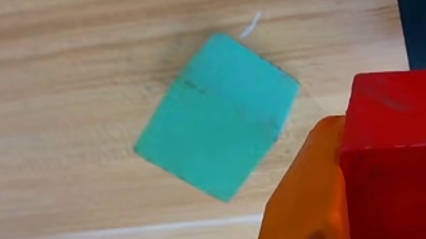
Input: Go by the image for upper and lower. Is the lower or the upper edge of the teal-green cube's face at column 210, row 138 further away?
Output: lower
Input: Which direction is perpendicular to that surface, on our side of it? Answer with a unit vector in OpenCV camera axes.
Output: x=-0.31, y=0.52, z=-0.80
